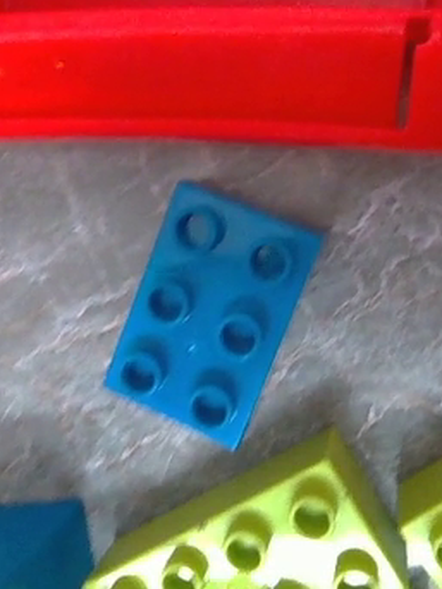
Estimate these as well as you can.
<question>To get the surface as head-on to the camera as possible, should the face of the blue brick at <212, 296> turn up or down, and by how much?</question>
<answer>turn it 10° up</answer>
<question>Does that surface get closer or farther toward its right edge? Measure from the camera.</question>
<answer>closer</answer>
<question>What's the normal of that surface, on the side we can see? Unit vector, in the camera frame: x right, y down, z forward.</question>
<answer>(-0.22, 0.17, -0.96)</answer>
